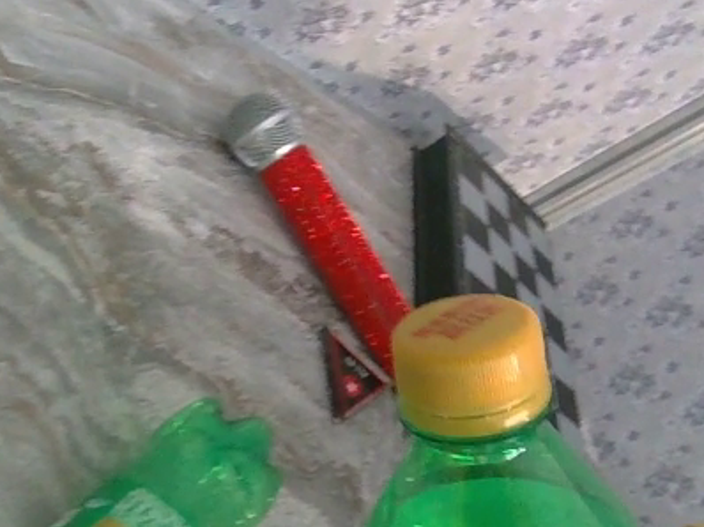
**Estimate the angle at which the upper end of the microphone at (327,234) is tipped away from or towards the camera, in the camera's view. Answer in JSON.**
{"direction": "towards", "degrees": 5}

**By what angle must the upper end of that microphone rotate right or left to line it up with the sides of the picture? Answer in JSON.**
{"turn": "right", "degrees": 32}

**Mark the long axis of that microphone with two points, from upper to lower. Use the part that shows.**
(242,100) and (410,364)

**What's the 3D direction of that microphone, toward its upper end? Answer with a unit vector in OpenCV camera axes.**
[-0.53, -0.84, -0.14]

